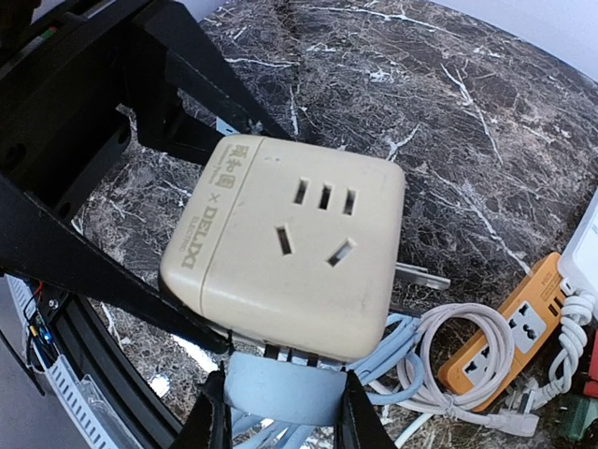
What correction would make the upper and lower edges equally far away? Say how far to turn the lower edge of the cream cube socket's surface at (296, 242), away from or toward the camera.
Turn it 24 deg away from the camera
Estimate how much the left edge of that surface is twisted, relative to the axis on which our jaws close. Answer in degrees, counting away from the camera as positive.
0
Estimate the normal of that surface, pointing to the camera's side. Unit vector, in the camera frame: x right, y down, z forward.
x=0.01, y=-0.45, z=-0.89
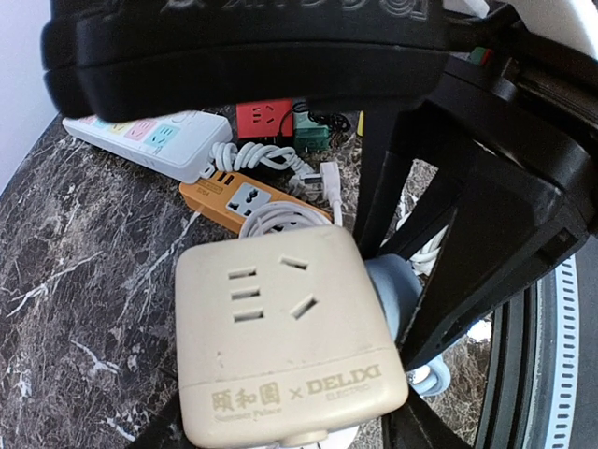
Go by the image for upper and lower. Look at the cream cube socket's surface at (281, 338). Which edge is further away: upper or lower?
Upper
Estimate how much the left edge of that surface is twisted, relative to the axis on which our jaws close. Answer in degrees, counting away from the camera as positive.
-2
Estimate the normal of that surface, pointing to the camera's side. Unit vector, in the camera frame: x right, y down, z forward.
x=0.02, y=-0.69, z=-0.73
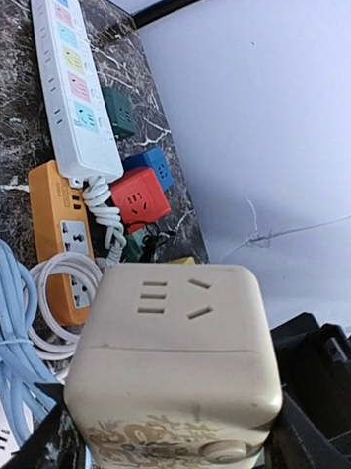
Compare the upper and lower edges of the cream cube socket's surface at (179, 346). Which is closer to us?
Lower
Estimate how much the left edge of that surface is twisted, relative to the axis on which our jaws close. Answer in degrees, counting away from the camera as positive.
-1
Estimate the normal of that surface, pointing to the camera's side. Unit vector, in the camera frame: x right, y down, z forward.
x=0.00, y=-0.86, z=-0.51
